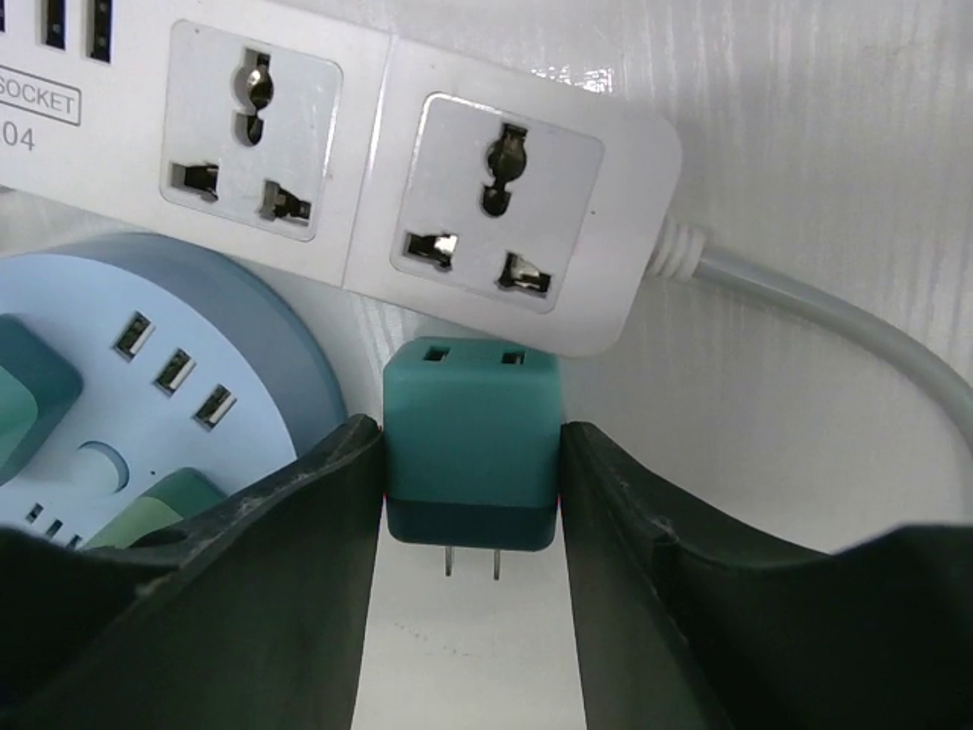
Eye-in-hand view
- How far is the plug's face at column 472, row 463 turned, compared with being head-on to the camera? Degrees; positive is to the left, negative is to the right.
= 7
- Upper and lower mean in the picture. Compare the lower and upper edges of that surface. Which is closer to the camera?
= The upper edge
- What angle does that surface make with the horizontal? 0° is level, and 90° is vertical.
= 6°
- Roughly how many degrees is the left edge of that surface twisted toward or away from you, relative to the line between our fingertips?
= Away from me by 5°
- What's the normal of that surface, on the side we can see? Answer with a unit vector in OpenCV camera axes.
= (-0.08, 0.25, -0.97)
